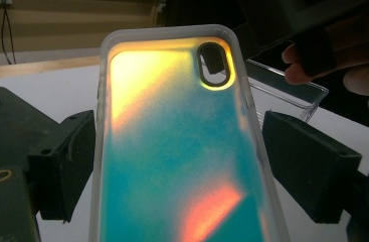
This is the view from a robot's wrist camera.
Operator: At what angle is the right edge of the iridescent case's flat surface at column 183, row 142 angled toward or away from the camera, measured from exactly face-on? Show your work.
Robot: Normal (right, down, forward): [0.07, -0.36, -0.93]
Result: Away by 4 degrees
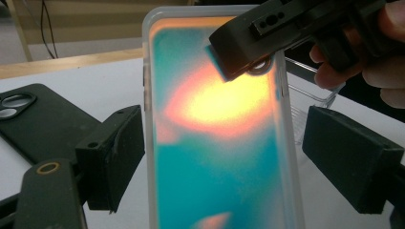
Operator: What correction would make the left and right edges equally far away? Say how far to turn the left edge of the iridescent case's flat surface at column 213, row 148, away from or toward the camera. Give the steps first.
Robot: Normal (right, down, forward): [0.03, -0.22, -0.98]
Result: Turn it away from the camera by 5 degrees
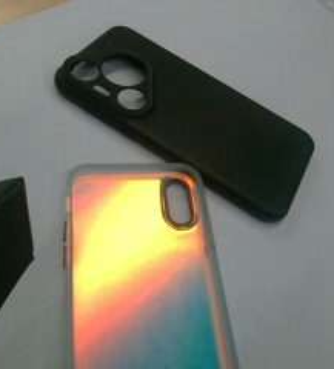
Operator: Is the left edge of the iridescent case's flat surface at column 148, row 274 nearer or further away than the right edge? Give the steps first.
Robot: Normal (right, down, forward): [0.21, -0.46, -0.86]
Result: Nearer
